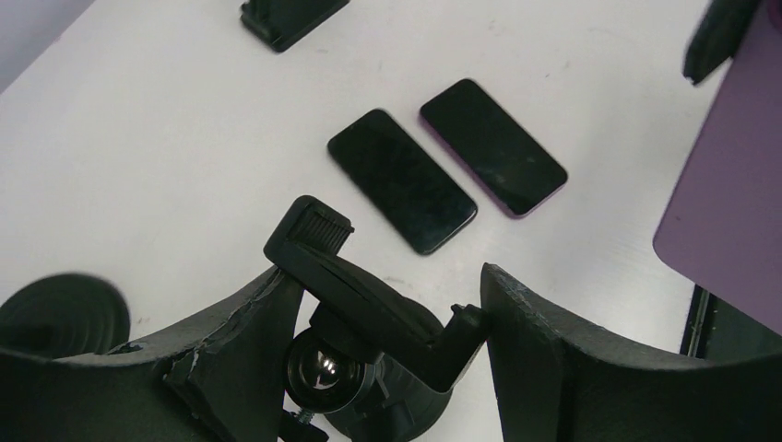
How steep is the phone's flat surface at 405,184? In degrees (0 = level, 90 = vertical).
2 degrees
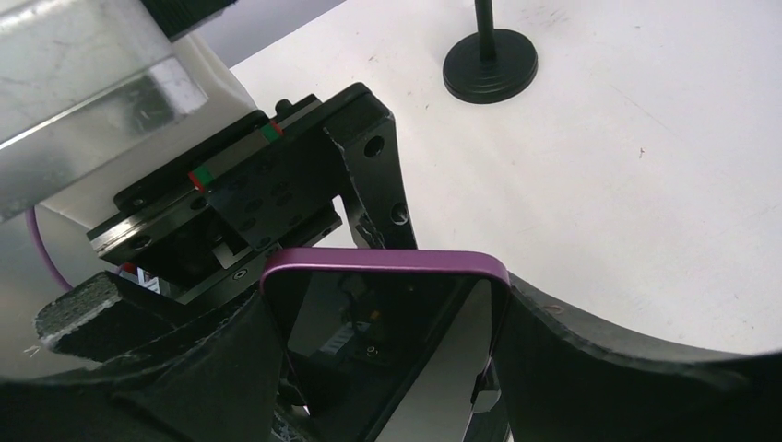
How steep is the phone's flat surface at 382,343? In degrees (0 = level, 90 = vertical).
62 degrees
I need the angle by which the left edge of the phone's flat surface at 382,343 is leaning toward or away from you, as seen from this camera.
away from me by 4 degrees
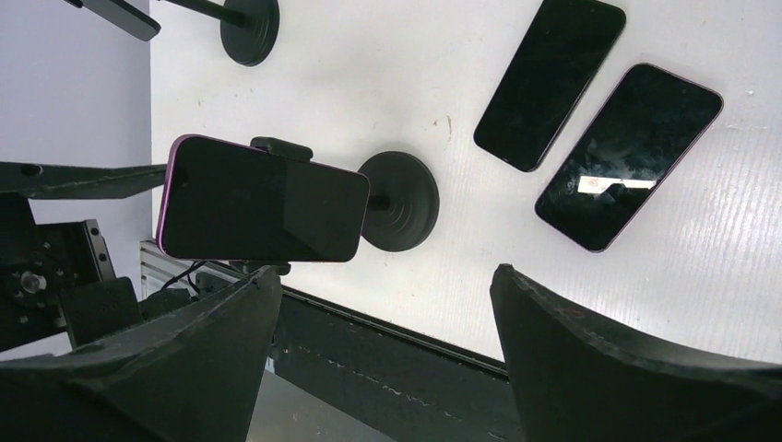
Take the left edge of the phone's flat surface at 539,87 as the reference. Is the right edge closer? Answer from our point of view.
yes
